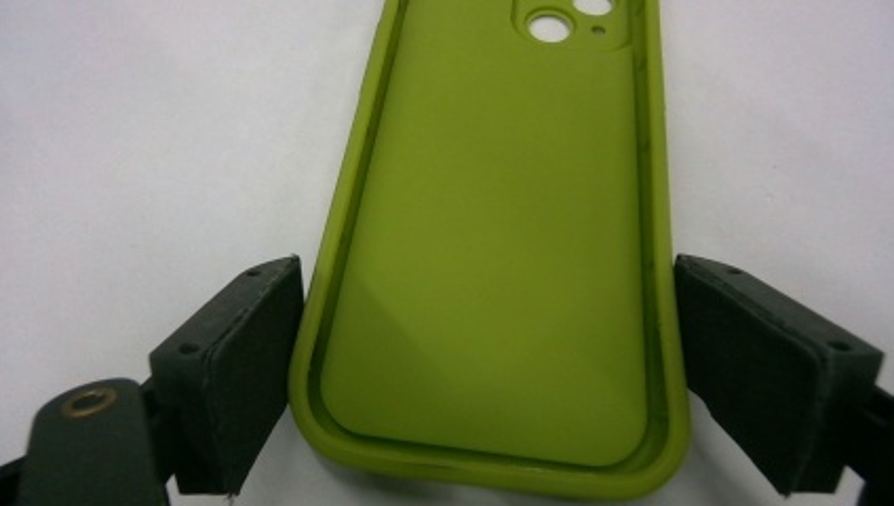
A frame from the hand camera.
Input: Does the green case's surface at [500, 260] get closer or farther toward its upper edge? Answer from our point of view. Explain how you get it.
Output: Normal (right, down, forward): [-0.04, -0.38, -0.92]
Result: farther
